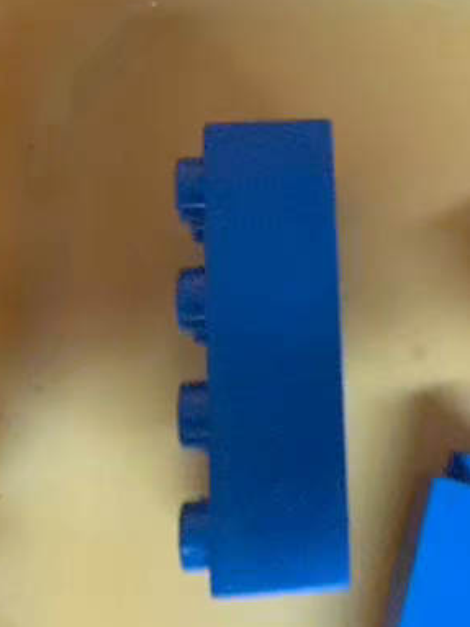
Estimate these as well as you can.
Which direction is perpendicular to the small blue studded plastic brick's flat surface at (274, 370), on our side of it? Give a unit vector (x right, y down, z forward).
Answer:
[-0.09, -0.12, -0.99]
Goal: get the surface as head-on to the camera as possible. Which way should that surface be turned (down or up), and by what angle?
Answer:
Turn it 4 degrees down.
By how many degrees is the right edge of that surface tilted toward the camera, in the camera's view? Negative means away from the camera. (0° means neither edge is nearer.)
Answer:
3
